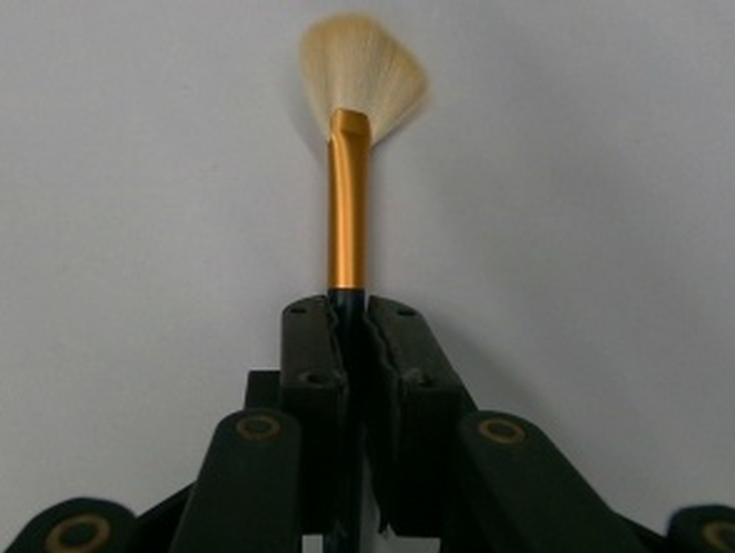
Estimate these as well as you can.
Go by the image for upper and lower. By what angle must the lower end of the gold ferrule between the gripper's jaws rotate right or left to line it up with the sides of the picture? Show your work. Ends: lower 347,288; upper 349,111
Result: Turn it 1 deg right.
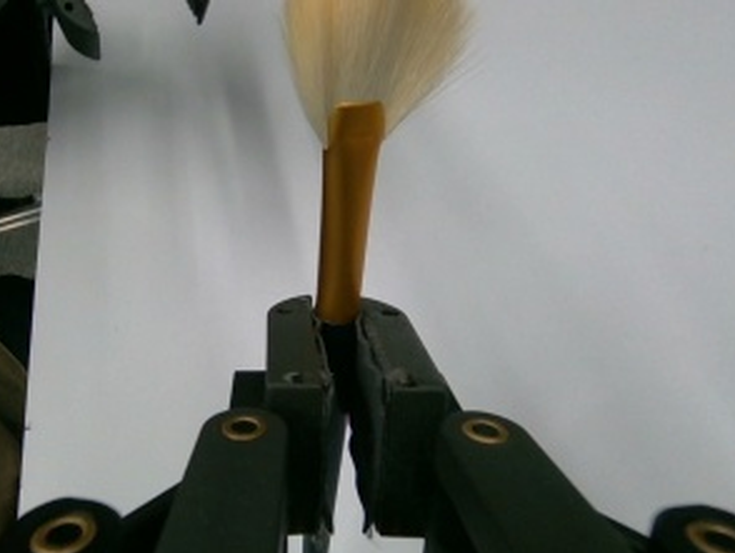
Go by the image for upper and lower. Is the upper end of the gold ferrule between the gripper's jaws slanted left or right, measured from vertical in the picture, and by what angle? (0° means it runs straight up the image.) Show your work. Ends: upper 353,102; lower 338,324
Result: 4 deg right.
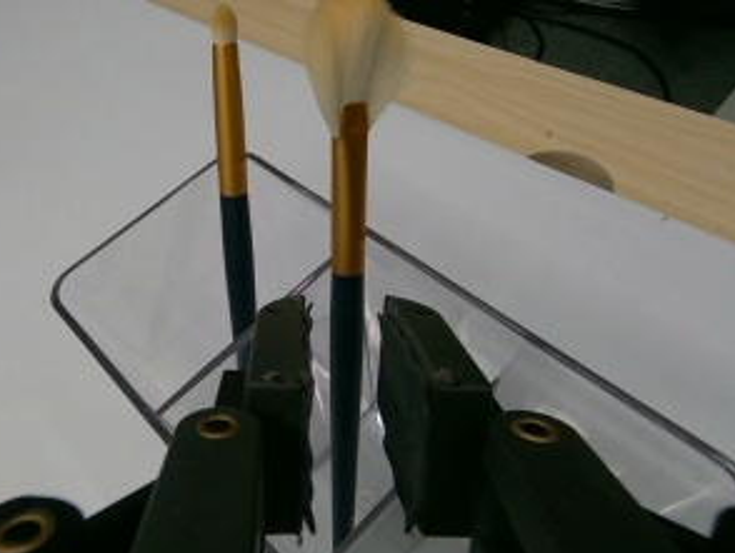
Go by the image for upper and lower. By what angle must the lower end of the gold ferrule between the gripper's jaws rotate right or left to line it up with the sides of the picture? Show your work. Ends: lower 346,274; upper 355,103
Result: Turn it 3 deg right.
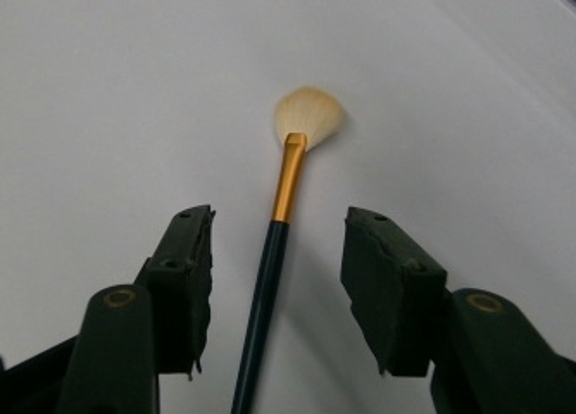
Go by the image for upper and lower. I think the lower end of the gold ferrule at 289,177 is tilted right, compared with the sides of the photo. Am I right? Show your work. Ends: lower 279,221; upper 298,133
Result: No.
